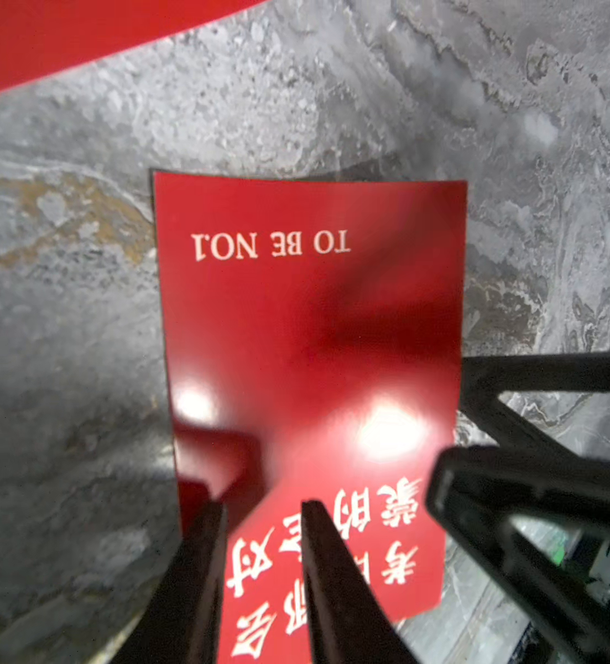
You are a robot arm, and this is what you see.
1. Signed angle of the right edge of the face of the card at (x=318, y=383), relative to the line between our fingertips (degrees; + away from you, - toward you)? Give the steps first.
Normal (right, down, forward): [0.46, 0.18, -0.87]
Line between the fingertips: [0.99, -0.01, 0.10]
Result: 22
